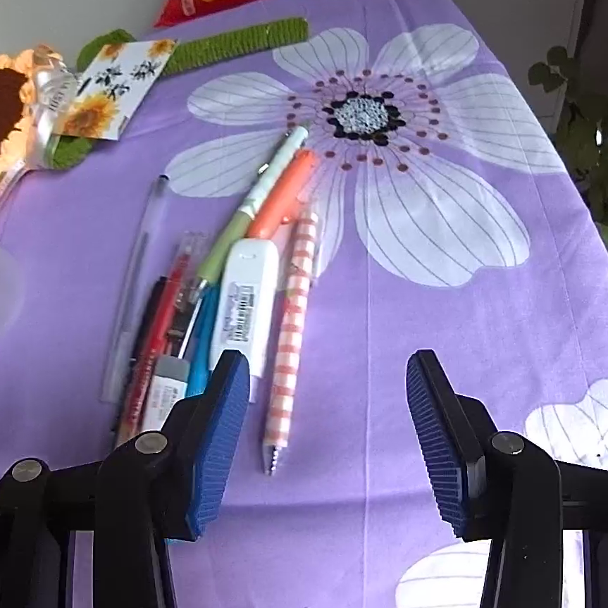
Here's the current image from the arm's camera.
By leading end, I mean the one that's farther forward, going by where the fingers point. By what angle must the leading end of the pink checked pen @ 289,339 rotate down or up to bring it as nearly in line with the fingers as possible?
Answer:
Turn it 43° down
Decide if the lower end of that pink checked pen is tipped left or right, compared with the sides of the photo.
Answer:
Left
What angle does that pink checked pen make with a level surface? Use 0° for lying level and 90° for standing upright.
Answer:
1°
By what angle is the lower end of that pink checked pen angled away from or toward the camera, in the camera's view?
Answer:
21° toward the camera
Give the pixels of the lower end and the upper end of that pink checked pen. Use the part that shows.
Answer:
270,474 and 310,204
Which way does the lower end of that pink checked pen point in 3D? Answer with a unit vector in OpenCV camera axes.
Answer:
x=-0.13, y=0.90, z=-0.41
